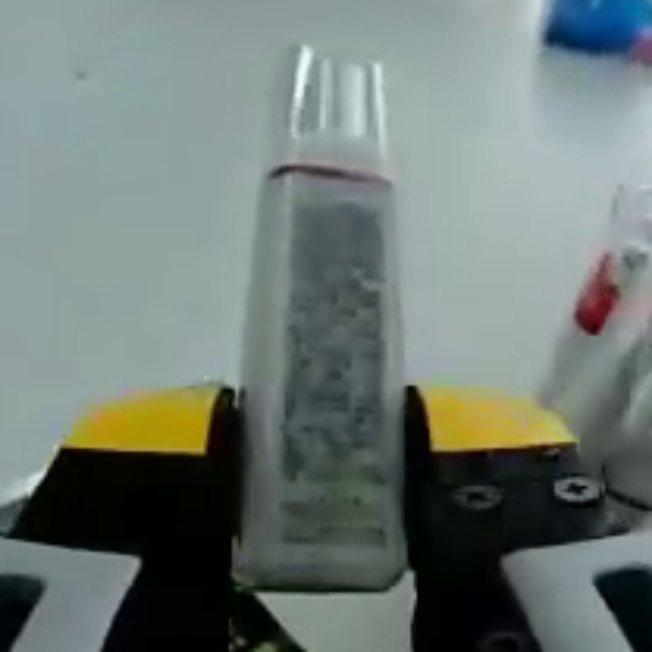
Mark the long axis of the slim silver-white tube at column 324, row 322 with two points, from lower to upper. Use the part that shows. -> column 313, row 593 and column 331, row 48
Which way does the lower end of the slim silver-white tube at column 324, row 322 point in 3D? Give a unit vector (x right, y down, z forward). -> (-0.03, 0.90, -0.44)
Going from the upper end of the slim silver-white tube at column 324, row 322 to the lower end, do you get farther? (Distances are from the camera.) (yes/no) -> No.
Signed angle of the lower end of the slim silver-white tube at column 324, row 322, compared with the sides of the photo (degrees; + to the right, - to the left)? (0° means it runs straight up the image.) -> -2
